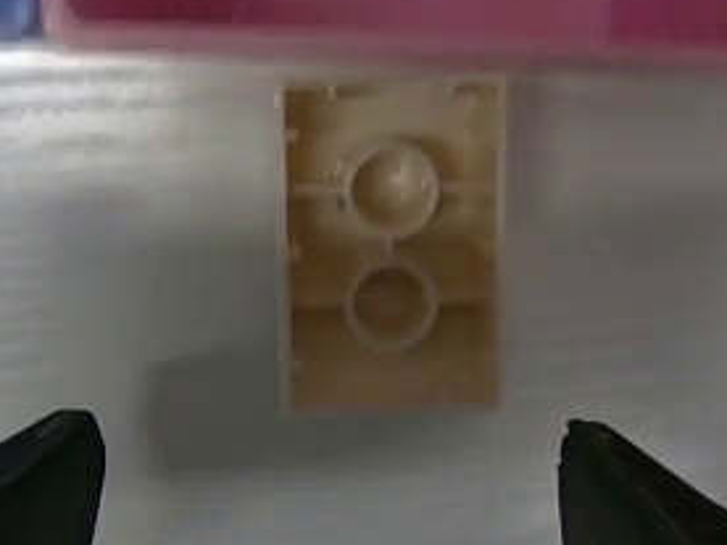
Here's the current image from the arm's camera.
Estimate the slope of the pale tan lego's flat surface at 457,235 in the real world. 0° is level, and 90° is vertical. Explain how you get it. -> Normal (right, down, forward): [0.06, 0.19, -0.98]
Up: [0.09, 0.17, -0.98]
Result: 2 deg
